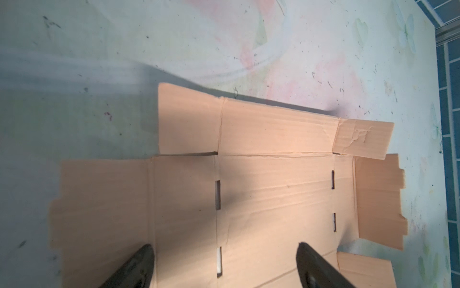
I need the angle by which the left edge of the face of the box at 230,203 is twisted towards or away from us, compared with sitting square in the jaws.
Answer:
Towards by 26°
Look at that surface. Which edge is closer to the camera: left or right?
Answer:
Left
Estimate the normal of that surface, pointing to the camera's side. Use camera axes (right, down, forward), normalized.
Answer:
[0.48, -0.07, -0.87]
